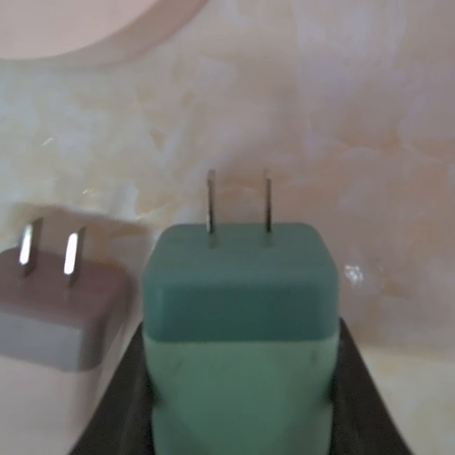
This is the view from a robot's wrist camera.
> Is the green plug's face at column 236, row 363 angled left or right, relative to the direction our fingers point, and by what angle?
0 deg.
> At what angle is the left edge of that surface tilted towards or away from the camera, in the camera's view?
0 deg.
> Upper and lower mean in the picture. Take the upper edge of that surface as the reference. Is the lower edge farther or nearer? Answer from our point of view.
Farther.
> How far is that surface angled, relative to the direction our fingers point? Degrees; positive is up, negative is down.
20
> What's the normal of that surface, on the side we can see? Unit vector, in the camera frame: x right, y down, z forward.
x=-0.02, y=0.34, z=-0.94
